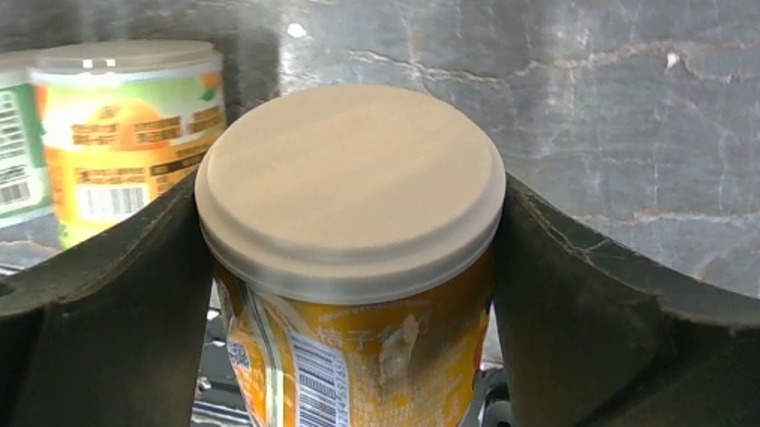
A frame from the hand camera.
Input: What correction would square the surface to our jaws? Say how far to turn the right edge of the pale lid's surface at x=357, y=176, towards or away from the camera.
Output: Turn it away from the camera by 1 deg.
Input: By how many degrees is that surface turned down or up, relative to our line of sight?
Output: Up by 52 deg.
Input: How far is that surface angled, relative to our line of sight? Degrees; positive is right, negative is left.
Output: -2
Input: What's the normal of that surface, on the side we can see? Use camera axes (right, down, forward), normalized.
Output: (0.01, -0.75, -0.66)
